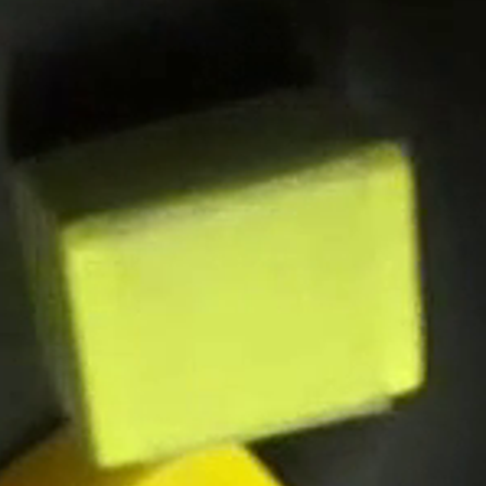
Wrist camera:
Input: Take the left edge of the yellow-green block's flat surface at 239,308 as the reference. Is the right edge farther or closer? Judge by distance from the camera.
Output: farther
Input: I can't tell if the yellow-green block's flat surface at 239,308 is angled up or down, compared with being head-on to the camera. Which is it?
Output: down
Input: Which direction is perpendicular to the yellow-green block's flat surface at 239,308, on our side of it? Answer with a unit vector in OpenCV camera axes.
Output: [0.23, 0.48, -0.85]
